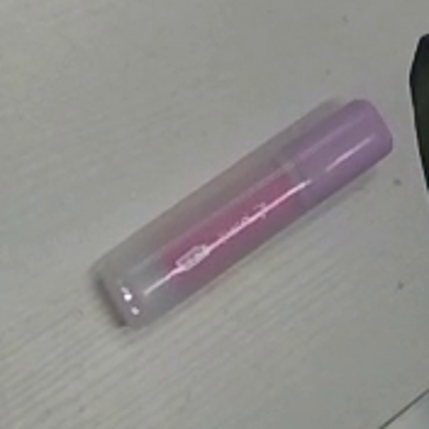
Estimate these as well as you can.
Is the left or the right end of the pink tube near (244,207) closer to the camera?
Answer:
the left end
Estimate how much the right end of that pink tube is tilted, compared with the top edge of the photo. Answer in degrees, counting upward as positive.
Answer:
36
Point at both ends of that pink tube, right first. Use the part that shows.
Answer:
(377,109) and (107,307)
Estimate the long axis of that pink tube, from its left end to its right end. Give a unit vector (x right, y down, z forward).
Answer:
x=0.77, y=-0.54, z=0.34
